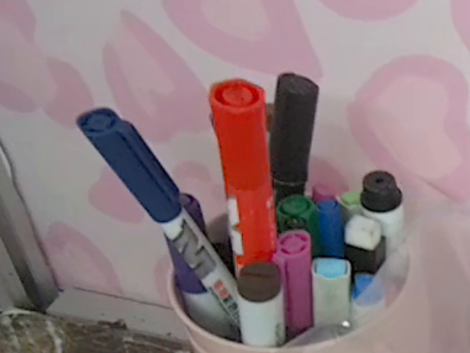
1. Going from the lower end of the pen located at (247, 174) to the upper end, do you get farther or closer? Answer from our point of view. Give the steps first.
Ends: upper (235, 79); lower (258, 265)
Axis, lower to upper (right, down, forward): [-0.07, -0.78, -0.62]
Result: Closer
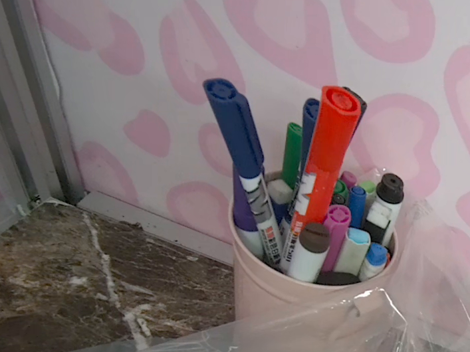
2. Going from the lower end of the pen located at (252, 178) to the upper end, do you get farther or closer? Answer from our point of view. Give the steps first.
Ends: upper (222, 78); lower (279, 265)
Axis, lower to upper (right, down, forward): [-0.18, -0.69, -0.70]
Result: Closer
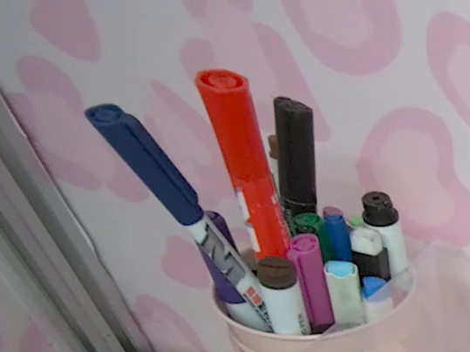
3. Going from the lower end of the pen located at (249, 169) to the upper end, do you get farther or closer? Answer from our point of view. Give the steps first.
Ends: upper (217, 69); lower (276, 257)
Axis, lower to upper (right, down, forward): [-0.16, -0.87, -0.46]
Result: Closer
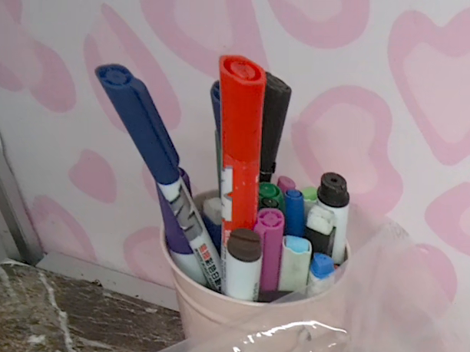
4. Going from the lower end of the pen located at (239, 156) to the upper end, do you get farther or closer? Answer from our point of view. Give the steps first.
Ends: upper (241, 56); lower (238, 245)
Axis, lower to upper (right, down, forward): [0.09, -0.82, -0.56]
Result: Closer
